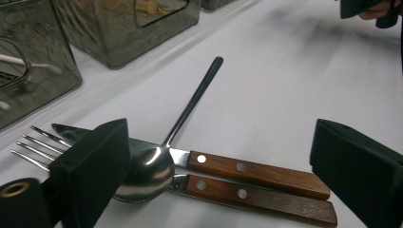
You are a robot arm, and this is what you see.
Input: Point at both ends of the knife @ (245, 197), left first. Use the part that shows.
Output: (169, 182) and (336, 215)
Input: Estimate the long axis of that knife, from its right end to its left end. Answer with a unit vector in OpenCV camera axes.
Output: (-0.98, -0.19, 0.02)
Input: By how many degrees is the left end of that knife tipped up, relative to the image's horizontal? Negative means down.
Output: 11
